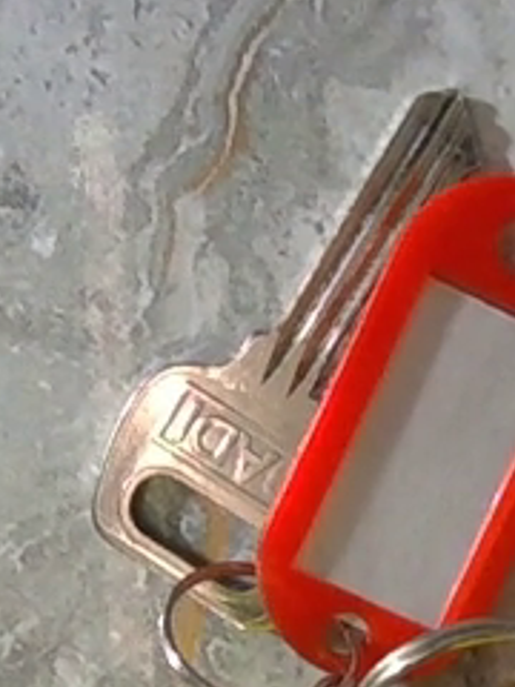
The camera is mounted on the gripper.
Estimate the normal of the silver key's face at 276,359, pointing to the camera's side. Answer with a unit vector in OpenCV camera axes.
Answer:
x=-0.20, y=-0.02, z=-0.98
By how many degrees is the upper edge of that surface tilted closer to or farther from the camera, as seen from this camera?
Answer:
0°
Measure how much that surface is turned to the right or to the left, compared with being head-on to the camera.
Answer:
To the left by 11°
